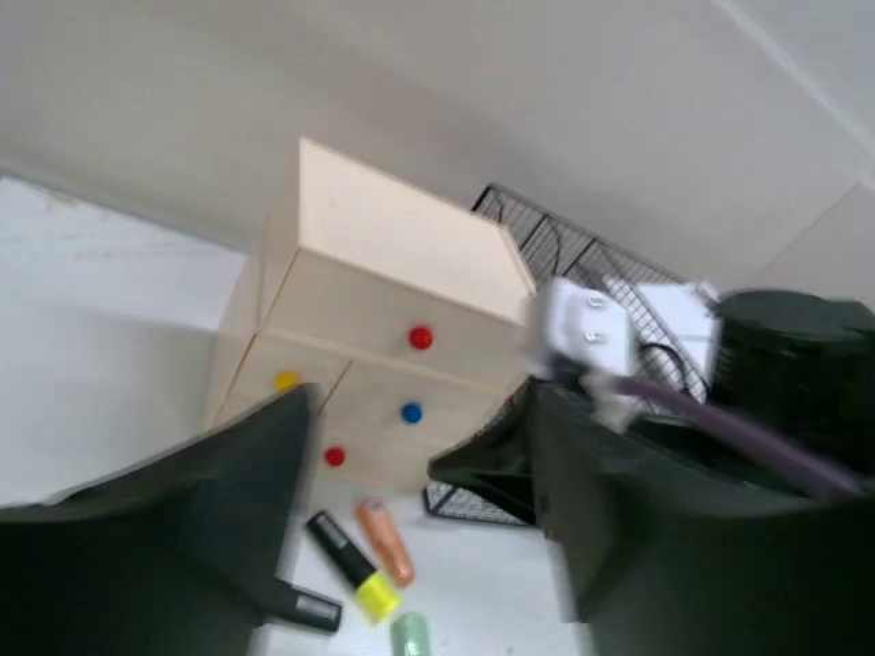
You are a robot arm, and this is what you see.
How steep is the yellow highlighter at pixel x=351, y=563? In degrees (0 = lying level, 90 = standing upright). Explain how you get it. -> Ends: upper x=313, y=515; lower x=391, y=612
Axis, lower to upper (right, down, forward): x=-0.68, y=-0.67, z=0.28
Up: x=0.50, y=-0.70, z=-0.51
Result: 1 degree
